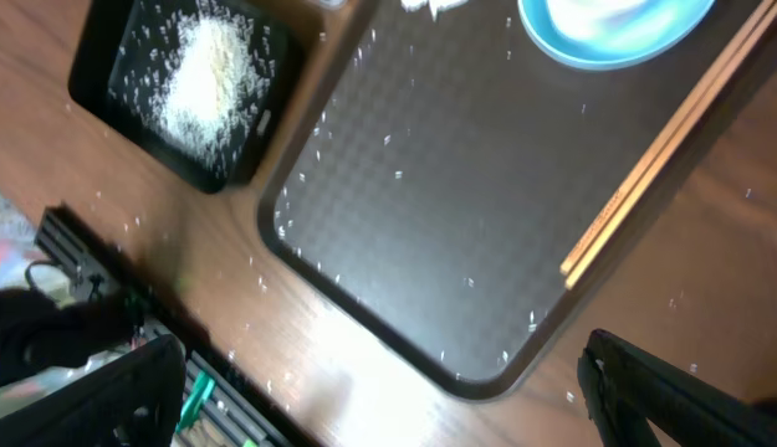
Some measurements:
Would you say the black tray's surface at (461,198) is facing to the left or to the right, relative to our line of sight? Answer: left
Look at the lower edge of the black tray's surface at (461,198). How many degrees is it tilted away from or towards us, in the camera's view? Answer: 0°
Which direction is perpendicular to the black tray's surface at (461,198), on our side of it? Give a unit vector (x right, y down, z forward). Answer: (-0.34, 0.05, -0.94)
